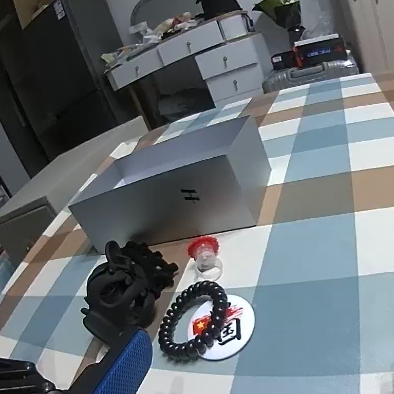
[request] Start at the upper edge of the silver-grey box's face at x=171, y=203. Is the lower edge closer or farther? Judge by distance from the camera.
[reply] farther
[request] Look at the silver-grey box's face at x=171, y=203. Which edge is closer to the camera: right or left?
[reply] the right edge
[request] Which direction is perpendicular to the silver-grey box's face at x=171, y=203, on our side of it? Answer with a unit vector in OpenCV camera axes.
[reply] (-0.31, 0.53, -0.79)
